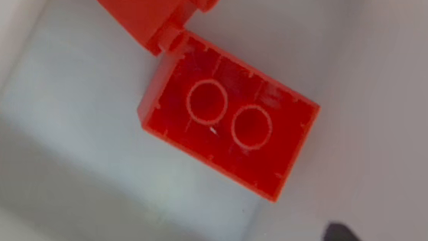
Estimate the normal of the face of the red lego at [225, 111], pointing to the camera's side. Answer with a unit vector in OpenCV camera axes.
(0.18, 0.24, -0.95)
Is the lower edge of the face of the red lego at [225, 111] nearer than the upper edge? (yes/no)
No.
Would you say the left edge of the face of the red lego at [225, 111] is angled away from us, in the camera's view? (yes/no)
No.
